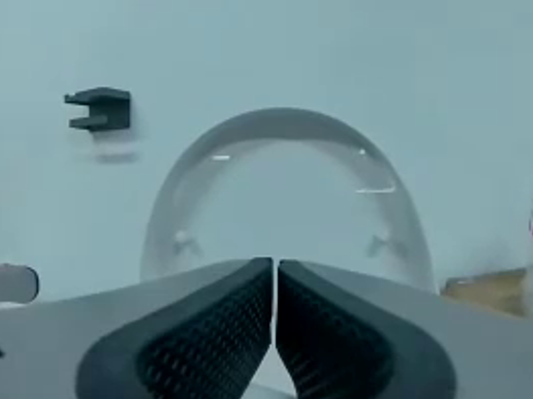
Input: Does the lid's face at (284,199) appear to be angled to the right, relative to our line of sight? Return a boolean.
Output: False
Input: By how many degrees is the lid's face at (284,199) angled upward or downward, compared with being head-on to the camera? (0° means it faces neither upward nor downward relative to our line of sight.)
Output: Up by 1 deg
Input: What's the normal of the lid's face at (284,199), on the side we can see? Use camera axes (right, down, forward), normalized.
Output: (-0.27, -0.02, -0.96)
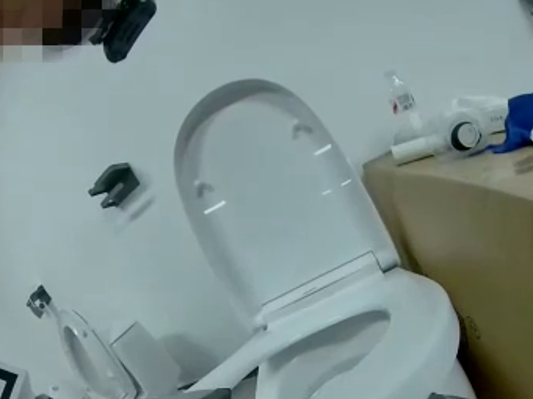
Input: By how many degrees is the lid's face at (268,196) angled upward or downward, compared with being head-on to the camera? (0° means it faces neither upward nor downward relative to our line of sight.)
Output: Up by 3 deg
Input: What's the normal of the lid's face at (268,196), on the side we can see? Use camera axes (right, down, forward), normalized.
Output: (-0.26, -0.04, -0.97)
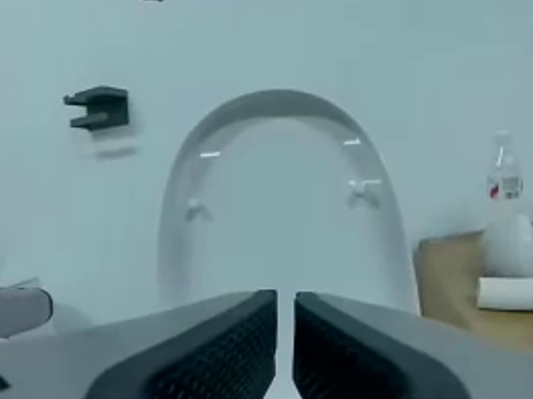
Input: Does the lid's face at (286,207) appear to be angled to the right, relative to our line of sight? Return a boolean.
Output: False
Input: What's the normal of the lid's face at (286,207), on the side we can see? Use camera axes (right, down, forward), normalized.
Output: (-0.23, 0.00, -0.97)
